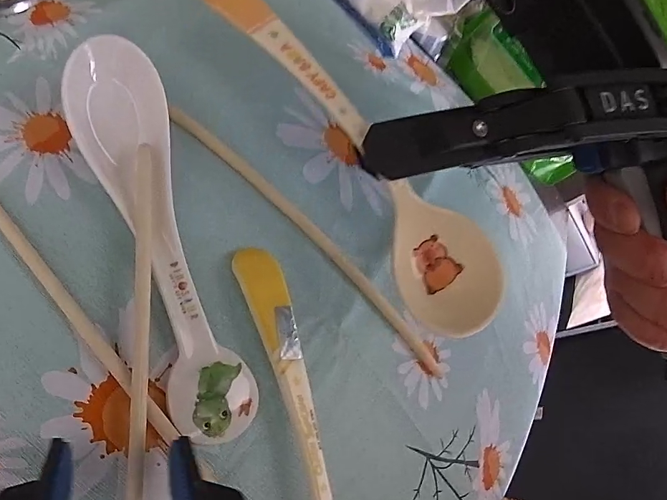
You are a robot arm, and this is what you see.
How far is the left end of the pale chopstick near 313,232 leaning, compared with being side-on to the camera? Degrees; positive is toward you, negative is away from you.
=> 11
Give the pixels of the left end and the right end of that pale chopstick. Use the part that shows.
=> 168,109 and 438,373
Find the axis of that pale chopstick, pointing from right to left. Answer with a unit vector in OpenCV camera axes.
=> (-0.70, -0.68, -0.22)
